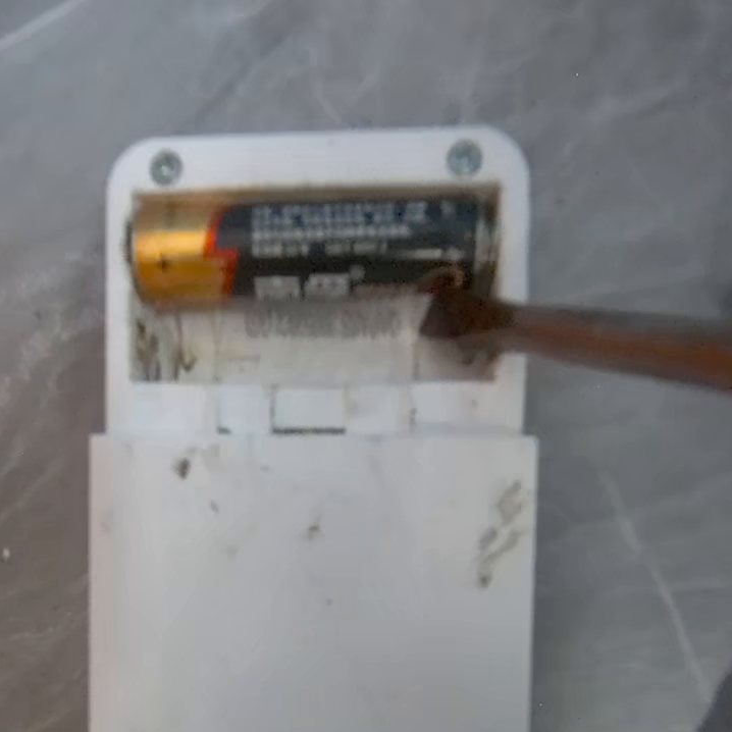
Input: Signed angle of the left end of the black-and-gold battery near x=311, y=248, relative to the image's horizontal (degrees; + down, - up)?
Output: 2
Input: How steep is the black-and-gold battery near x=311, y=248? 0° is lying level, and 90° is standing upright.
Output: 11°
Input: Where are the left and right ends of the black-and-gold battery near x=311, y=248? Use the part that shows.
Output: x=128, y=256 and x=496, y=240
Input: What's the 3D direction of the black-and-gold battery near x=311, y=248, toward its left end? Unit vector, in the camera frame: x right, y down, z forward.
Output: (-1.00, 0.01, -0.02)
